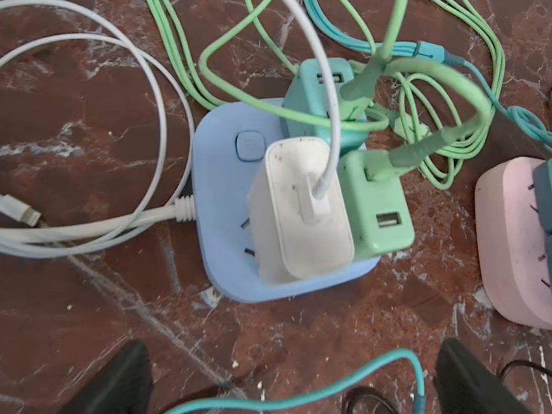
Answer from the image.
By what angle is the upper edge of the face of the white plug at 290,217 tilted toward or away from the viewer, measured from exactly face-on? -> Away by 10 deg.
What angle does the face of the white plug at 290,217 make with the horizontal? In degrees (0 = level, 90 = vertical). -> 3 deg.
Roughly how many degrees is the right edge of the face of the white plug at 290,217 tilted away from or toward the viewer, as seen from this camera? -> Away by 13 deg.
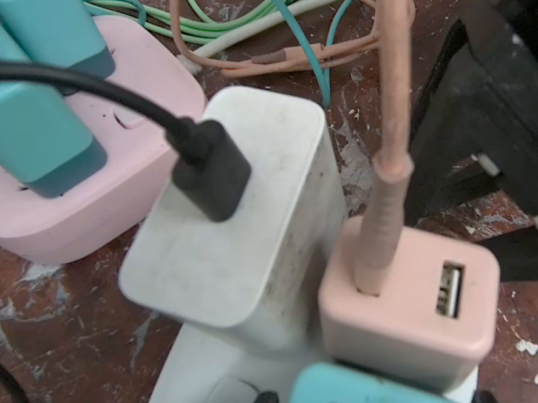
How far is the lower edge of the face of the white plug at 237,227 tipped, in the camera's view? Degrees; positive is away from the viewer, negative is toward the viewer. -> -23
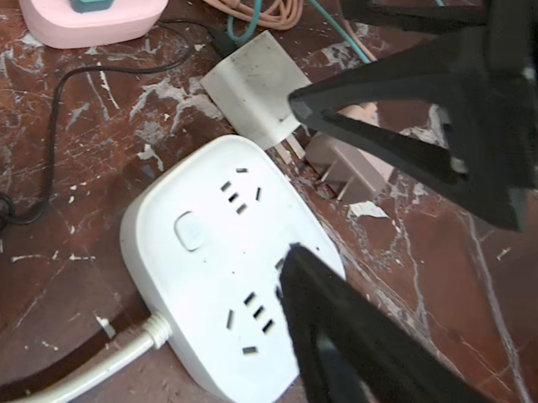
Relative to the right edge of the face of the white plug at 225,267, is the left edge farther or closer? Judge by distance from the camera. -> Closer.
